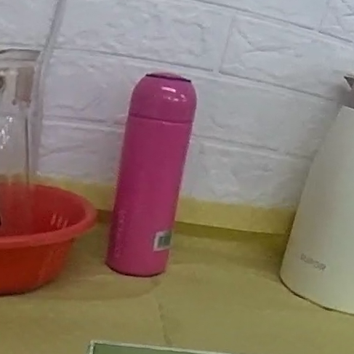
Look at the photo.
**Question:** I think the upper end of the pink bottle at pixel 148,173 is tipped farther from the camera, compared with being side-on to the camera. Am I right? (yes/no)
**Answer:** no

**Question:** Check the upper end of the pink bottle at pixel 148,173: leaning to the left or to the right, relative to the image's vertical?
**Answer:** right

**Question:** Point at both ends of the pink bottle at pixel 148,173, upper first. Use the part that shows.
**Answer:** 166,72 and 134,275

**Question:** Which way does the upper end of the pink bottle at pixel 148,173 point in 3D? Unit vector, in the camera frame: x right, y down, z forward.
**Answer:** [0.15, -0.97, -0.18]

